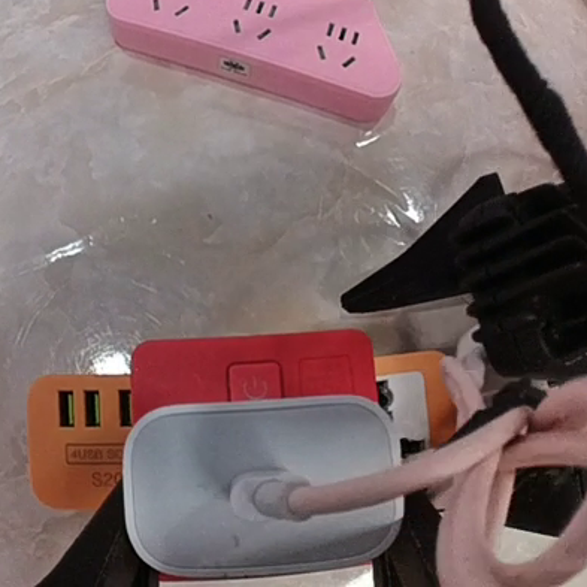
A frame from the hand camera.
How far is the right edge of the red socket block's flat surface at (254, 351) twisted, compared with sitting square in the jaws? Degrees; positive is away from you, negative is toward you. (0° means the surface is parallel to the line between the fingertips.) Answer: 3
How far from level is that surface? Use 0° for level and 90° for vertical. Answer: 4 deg
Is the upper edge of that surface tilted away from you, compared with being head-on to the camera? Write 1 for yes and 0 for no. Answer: 1
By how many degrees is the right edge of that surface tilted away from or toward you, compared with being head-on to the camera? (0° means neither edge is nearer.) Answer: away from me by 3 deg
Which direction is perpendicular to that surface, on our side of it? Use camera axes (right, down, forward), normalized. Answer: [0.11, -0.28, -0.95]
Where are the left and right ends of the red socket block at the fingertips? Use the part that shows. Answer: (130, 376) and (374, 359)
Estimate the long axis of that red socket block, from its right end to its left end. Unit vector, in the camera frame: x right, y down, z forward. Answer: [-0.99, 0.07, -0.14]
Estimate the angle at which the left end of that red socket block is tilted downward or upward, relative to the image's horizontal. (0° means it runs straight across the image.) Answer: downward by 4 deg
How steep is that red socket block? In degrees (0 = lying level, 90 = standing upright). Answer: 3 deg
